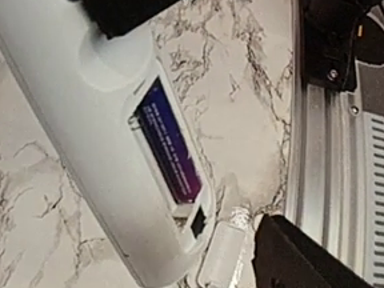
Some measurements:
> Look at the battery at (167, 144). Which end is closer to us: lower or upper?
upper
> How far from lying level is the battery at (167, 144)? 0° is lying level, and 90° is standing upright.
51°
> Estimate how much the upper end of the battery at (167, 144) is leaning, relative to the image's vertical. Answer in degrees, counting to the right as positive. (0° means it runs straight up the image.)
-21
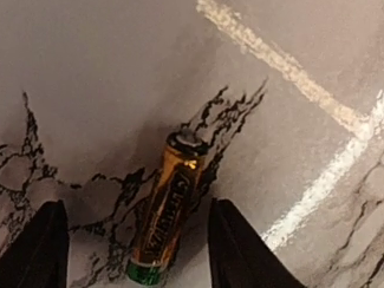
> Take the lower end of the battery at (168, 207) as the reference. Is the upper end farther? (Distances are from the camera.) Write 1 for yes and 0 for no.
0
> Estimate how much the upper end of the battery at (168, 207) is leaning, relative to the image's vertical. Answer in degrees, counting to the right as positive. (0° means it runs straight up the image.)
19
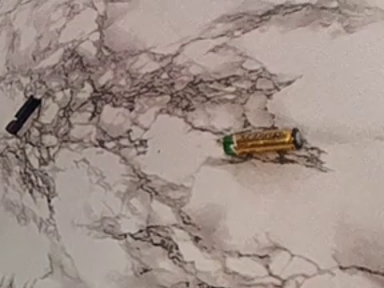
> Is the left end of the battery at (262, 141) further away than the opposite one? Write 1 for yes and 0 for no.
1
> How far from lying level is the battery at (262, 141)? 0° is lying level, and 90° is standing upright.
0°
